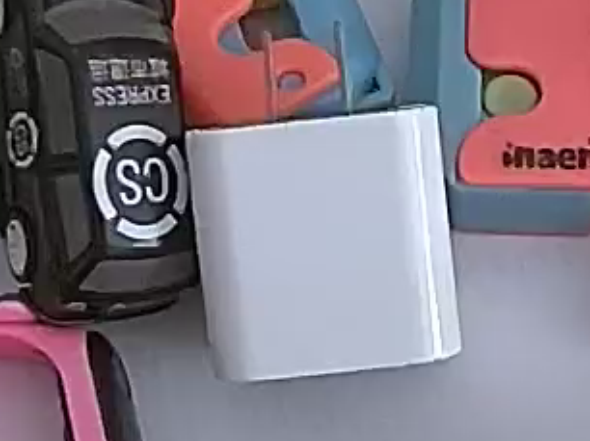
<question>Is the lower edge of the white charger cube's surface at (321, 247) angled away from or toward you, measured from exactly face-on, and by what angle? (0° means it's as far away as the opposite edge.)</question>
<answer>Away from me by 7°</answer>
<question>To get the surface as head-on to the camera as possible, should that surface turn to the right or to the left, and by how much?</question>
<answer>Turn it to the left by 1°</answer>
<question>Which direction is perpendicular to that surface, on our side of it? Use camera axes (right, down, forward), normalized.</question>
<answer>[0.00, 0.10, -1.00]</answer>
